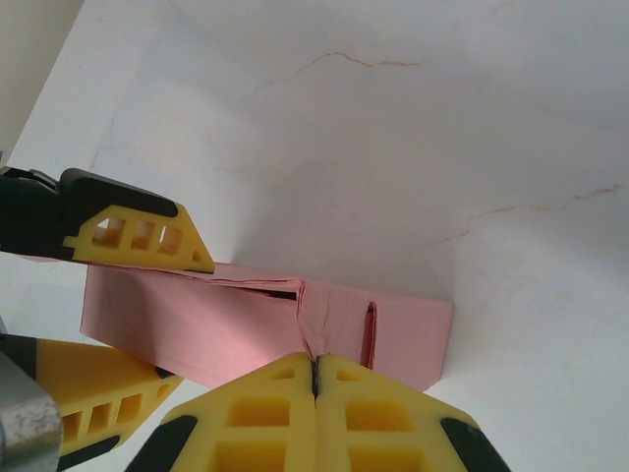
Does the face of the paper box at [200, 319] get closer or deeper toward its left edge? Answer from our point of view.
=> deeper
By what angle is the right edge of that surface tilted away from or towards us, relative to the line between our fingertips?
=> 32 degrees towards us
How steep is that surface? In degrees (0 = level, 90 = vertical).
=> 14 degrees
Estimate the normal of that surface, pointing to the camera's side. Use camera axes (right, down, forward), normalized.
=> x=-0.54, y=0.06, z=-0.84
